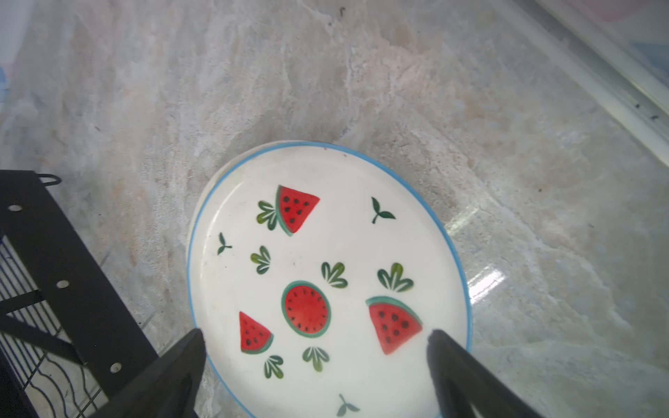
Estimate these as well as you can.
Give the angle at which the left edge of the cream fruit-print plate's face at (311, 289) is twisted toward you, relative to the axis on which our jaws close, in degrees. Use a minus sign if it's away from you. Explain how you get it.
Normal (right, down, forward): (-0.27, 0.12, -0.96)
Line between the fingertips: (1.00, 0.00, 0.09)
Result: -20
